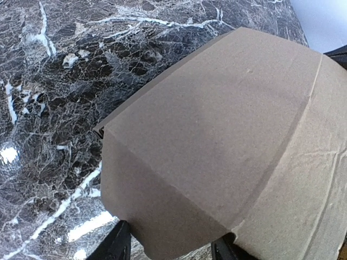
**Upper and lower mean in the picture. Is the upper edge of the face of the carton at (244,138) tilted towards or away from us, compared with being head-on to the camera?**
away

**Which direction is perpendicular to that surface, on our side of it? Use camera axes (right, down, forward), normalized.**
[-0.11, -0.58, -0.81]

